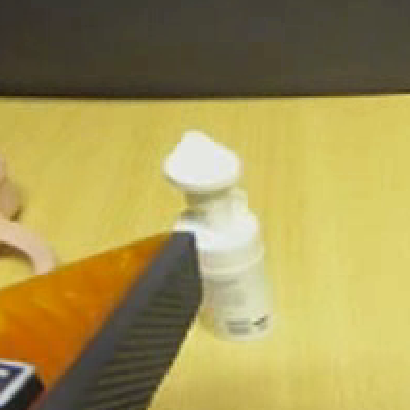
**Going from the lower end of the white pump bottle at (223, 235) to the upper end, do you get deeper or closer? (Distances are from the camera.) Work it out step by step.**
Ends: upper (198, 130); lower (254, 339)
Axis, lower to upper (right, down, forward): (-0.17, -0.74, -0.65)
Result: Closer

